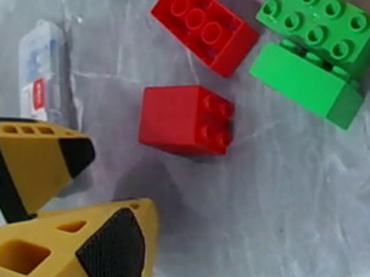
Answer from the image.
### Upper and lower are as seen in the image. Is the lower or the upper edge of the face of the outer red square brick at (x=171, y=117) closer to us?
Lower.

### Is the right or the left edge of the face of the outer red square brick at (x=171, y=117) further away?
Left.

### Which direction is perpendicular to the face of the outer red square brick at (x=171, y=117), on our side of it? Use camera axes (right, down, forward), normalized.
[-0.59, -0.18, -0.79]

